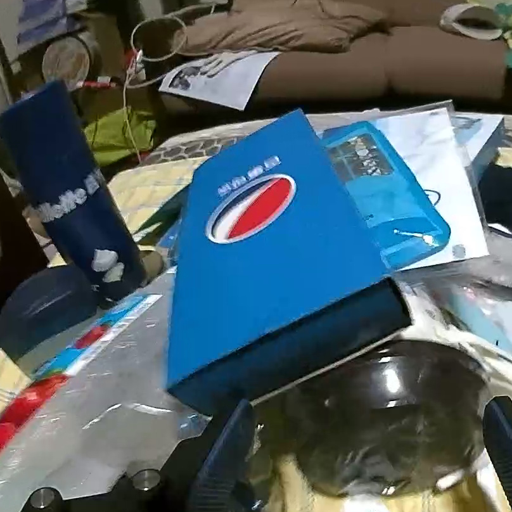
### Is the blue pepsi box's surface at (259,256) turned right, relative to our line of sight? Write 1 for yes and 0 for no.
0

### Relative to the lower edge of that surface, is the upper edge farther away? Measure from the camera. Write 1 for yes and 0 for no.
1

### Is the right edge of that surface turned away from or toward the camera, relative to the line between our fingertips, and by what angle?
18° toward the camera.

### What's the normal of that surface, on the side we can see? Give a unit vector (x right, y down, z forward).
(-0.47, -0.68, -0.56)

